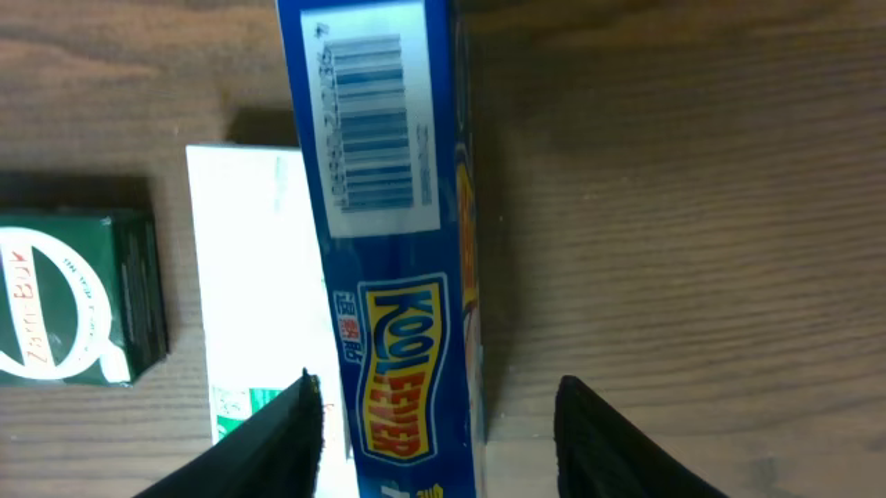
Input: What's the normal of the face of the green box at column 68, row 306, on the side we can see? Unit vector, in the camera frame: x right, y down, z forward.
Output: [0.05, 0.21, -0.98]
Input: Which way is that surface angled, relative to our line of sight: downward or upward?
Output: downward
